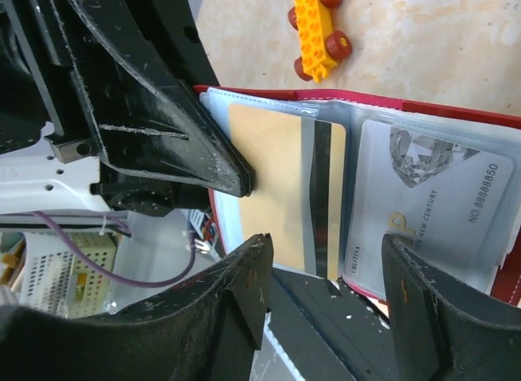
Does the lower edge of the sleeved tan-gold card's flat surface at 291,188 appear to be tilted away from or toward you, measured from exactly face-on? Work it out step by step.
Normal (right, down, forward): x=-0.57, y=0.43, z=-0.70
Result: Away
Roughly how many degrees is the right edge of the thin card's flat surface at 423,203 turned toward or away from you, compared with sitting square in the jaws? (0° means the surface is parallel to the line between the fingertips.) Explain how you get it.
Normal (right, down, forward): x=-0.65, y=0.38, z=-0.65
Line between the fingertips: x=0.98, y=0.00, z=-0.20
Result: Toward by 30 degrees
